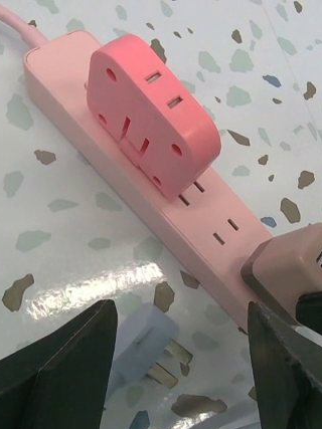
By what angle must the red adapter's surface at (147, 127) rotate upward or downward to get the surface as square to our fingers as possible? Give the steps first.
Normal (right, down, forward): (-0.71, 0.61, -0.35)
Fingers: (0.07, -0.69, 0.72)
Result: turn it up by 12 degrees
